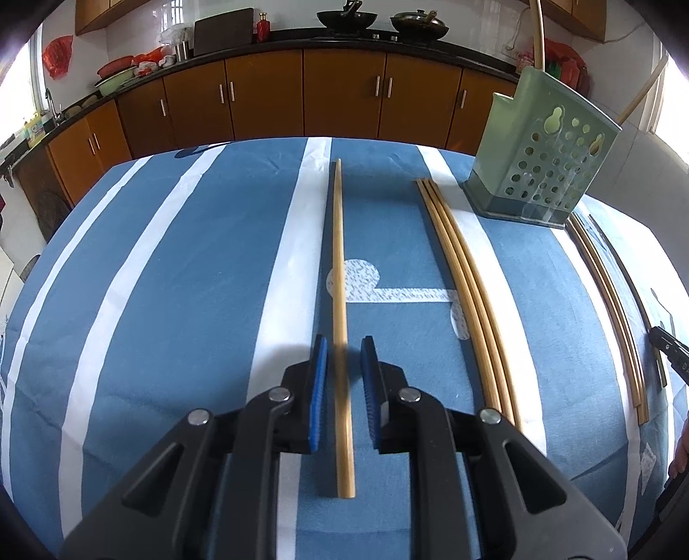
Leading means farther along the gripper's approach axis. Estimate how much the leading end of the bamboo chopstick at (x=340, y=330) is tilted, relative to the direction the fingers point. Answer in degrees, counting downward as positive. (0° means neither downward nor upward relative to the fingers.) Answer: -37
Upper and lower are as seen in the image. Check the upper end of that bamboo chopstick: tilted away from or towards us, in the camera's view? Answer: away from us
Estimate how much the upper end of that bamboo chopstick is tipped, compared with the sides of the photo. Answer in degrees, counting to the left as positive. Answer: 2
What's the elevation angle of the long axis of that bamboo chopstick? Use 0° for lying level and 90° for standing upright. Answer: 0 degrees
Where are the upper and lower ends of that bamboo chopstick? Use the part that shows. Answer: (x=336, y=159) and (x=346, y=498)
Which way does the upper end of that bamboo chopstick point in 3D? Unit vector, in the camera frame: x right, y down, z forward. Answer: x=-0.03, y=-0.79, z=0.61
